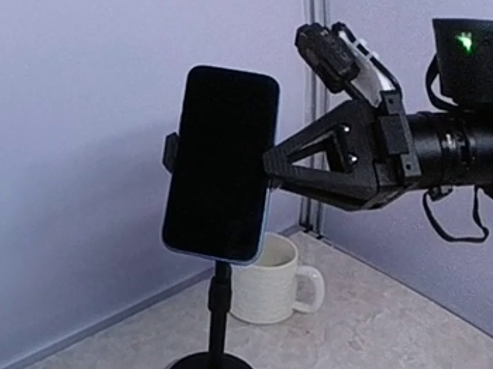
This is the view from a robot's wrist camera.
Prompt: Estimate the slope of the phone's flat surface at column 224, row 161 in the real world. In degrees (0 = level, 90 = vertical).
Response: 51°

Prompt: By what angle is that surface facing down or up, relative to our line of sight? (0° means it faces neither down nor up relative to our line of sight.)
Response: 19° up

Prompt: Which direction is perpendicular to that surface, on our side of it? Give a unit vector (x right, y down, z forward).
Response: (-0.01, -0.29, -0.96)

